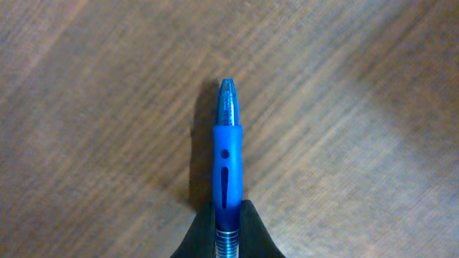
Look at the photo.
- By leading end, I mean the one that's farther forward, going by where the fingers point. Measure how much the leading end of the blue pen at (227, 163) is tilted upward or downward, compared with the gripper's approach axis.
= Up by 65°.
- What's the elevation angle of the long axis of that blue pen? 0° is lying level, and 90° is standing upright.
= 8°.
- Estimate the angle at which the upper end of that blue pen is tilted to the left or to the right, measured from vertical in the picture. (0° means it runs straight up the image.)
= 0°.
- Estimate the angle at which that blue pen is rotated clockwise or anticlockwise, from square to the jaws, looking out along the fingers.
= Anticlockwise by 1°.
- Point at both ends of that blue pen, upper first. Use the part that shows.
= (227, 79) and (228, 256)
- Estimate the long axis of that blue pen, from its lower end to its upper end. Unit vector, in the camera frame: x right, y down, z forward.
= (-0.01, -1.00, -0.02)
